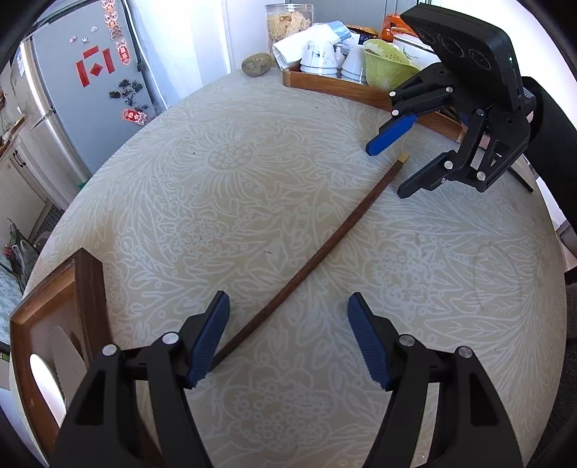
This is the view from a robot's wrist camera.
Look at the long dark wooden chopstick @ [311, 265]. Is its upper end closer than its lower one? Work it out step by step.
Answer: Ends: upper [406, 154]; lower [207, 367]
Axis, lower to upper (right, down, forward): [0.67, -0.64, 0.38]
Result: No.
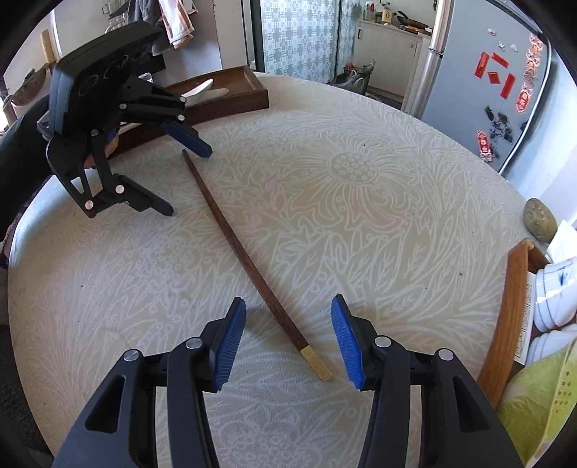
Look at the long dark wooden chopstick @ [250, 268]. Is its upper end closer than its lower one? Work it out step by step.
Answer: Ends: upper [183, 149]; lower [328, 379]
Axis, lower to upper (right, down, forward): [-0.56, -0.71, 0.44]
Result: No.
